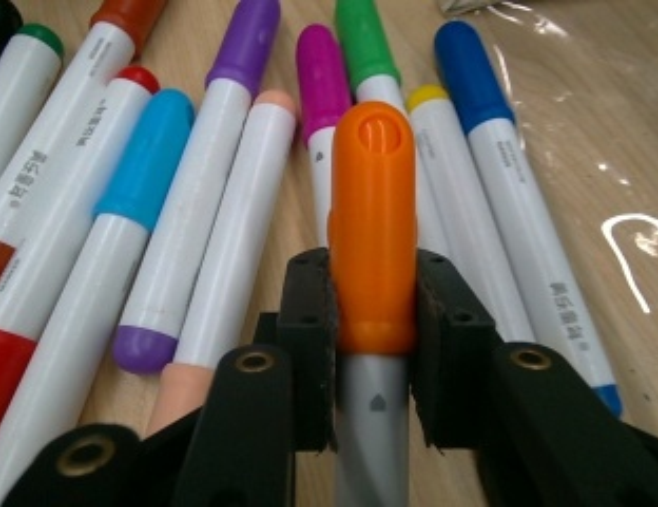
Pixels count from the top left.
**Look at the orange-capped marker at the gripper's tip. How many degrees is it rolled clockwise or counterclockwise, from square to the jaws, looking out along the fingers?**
1 deg clockwise

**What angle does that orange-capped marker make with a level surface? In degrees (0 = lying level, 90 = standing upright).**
20 deg

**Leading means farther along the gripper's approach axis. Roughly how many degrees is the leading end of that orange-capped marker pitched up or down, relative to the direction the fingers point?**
69 deg up

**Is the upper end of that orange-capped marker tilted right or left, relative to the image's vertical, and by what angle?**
1 deg right

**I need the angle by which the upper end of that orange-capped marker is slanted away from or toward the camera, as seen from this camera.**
7 deg away

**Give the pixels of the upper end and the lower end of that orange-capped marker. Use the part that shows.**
(x=380, y=102) and (x=377, y=353)

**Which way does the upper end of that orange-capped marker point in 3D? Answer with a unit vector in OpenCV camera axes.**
x=0.02, y=-1.00, z=0.07

